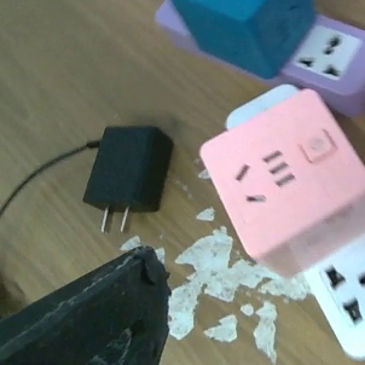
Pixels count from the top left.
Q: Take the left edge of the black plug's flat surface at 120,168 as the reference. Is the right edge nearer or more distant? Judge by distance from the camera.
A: Nearer
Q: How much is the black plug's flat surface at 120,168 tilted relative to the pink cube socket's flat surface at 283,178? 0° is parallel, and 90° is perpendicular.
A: 1 degree
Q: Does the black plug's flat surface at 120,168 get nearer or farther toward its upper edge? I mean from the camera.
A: Farther
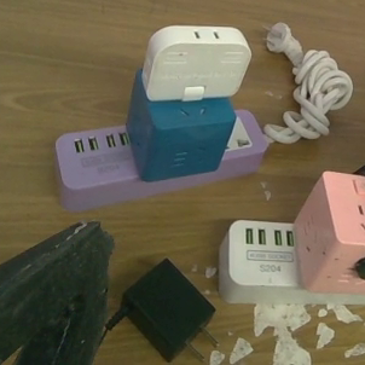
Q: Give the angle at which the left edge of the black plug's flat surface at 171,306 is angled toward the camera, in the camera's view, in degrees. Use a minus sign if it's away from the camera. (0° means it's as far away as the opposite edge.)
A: 7
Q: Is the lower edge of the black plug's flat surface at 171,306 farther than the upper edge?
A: No
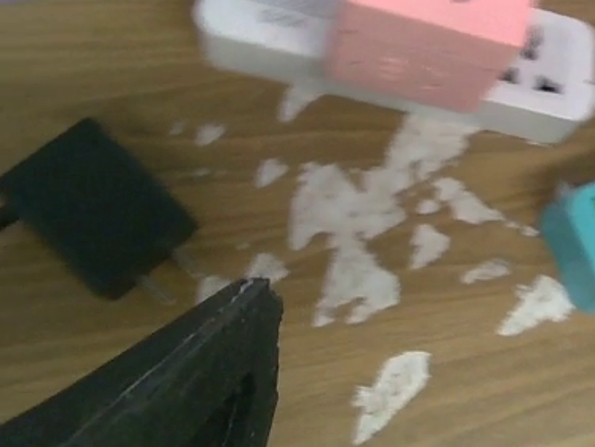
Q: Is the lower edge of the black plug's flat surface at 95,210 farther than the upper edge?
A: No
